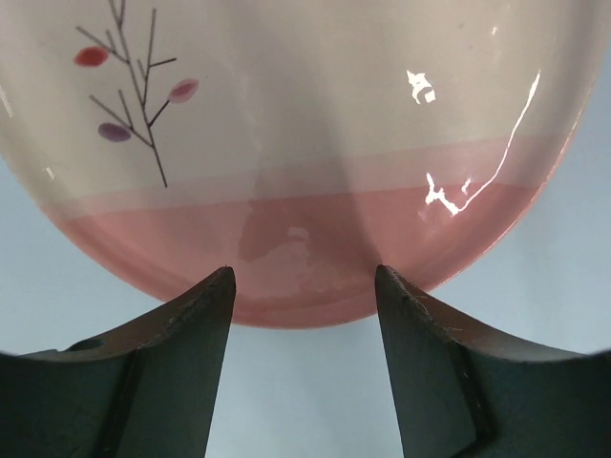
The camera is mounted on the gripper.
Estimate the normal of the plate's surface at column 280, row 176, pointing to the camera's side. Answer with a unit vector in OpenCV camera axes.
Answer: [-0.17, 0.39, -0.90]
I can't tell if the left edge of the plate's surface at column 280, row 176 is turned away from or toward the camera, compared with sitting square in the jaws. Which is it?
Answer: away
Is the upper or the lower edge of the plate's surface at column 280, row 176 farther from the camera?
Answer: lower
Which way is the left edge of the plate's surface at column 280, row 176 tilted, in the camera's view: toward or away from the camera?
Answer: away
